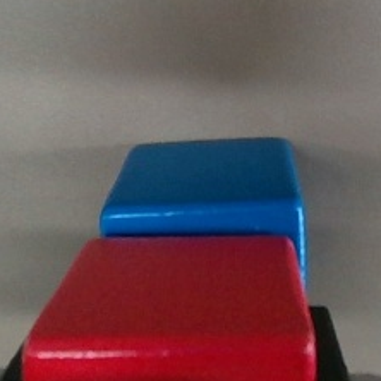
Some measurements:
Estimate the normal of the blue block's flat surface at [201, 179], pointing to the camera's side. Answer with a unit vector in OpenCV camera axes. [-0.06, -0.91, -0.41]
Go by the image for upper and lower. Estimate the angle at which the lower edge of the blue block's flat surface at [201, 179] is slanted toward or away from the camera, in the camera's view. Toward the camera by 66 degrees.
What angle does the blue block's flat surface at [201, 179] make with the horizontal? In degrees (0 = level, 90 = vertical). 88 degrees.
